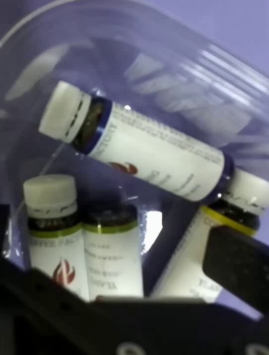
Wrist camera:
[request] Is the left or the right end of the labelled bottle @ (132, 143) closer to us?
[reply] The left end
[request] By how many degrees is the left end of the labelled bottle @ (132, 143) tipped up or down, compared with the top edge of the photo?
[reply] 26° up
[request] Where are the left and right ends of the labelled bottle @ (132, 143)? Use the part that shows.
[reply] (47, 102) and (225, 187)
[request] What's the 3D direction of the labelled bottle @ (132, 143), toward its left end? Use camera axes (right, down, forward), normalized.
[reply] x=-0.85, y=-0.42, z=-0.31
